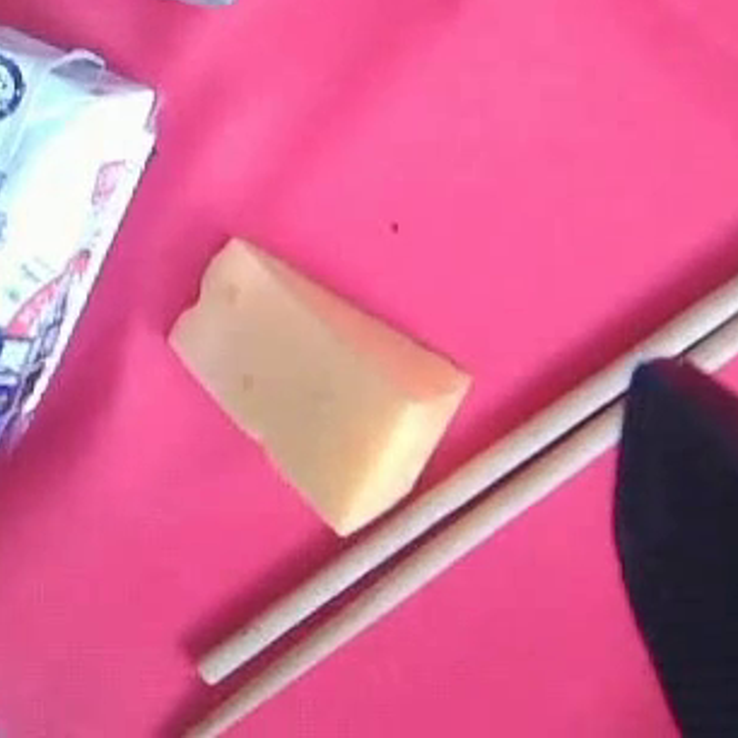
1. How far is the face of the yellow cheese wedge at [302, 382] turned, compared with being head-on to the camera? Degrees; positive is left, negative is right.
39
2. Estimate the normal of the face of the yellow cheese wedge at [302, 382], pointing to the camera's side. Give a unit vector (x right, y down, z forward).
(-0.57, -0.15, -0.80)
